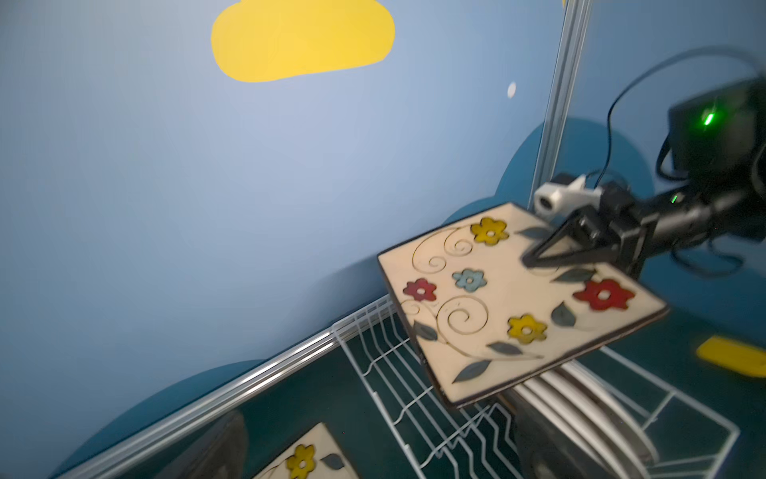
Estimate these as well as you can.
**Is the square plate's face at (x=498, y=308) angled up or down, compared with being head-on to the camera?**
up

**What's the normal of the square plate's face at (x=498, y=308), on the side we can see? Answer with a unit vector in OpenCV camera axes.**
[-0.23, -0.78, -0.58]

